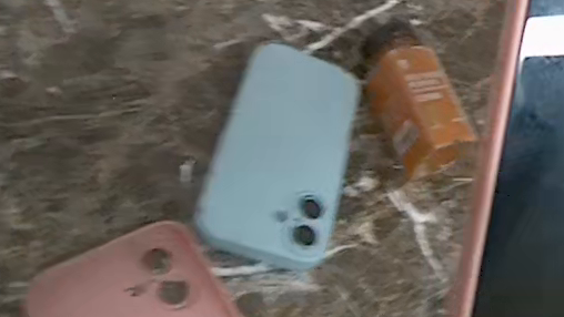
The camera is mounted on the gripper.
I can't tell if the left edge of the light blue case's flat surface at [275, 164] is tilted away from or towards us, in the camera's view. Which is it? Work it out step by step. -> Normal (right, down, forward): (0.35, -0.55, -0.76)
Result: Towards us.
